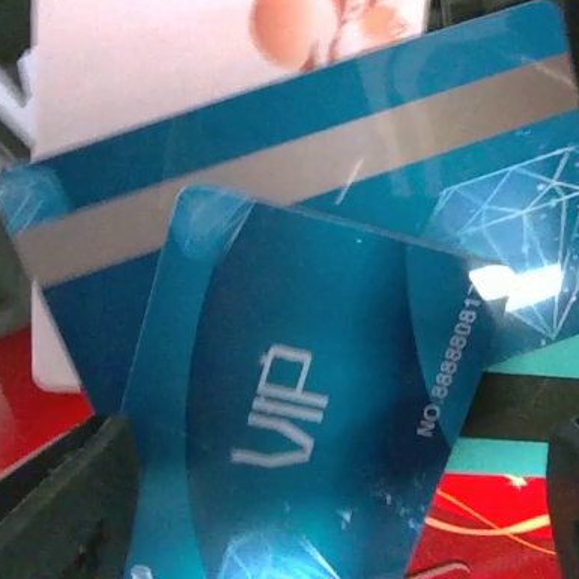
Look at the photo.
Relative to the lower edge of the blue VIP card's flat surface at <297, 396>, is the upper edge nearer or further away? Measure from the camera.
Nearer

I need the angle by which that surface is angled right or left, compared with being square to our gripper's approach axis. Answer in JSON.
{"direction": "right", "degrees": 9}

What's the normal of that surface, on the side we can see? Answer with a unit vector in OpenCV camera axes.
[0.07, 0.32, -0.94]

